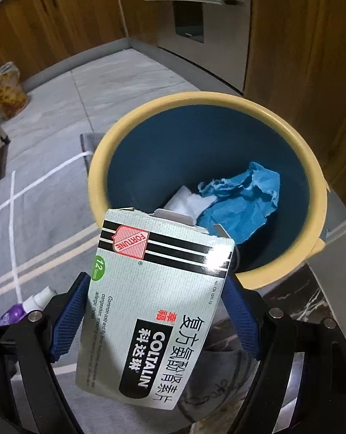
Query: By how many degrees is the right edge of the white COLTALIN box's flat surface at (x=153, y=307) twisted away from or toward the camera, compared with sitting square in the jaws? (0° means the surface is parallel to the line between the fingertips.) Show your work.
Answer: Normal (right, down, forward): [0.07, -0.13, -0.99]
Line between the fingertips: [1.00, 0.00, 0.08]
Result: 1° toward
